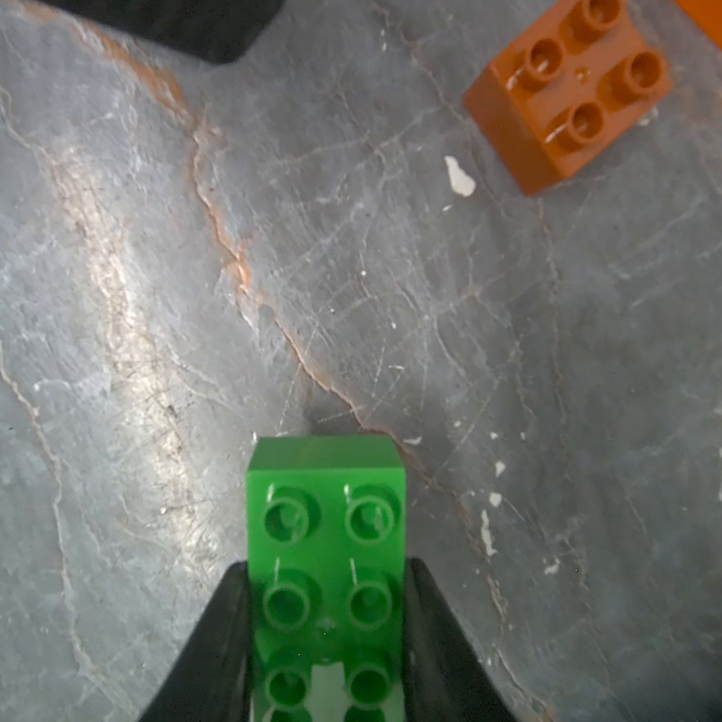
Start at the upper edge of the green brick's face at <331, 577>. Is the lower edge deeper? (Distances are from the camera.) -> Yep.
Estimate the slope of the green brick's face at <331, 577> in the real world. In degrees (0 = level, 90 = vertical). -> 5 degrees.
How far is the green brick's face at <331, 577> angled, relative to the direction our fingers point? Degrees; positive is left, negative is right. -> 1
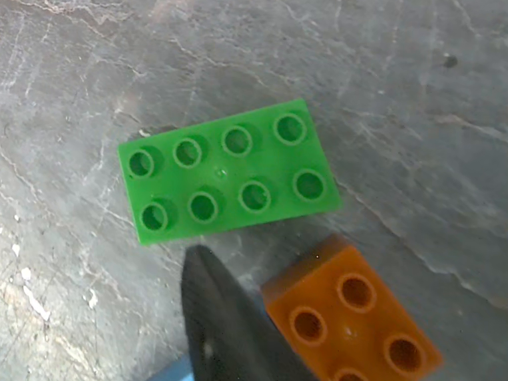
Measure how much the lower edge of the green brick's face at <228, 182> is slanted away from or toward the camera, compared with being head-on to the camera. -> Away from the camera by 4 degrees.
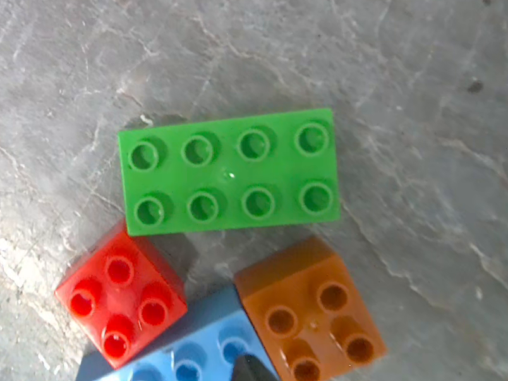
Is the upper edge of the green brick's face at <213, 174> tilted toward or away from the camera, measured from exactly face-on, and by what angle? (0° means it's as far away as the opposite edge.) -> Toward the camera by 8 degrees.
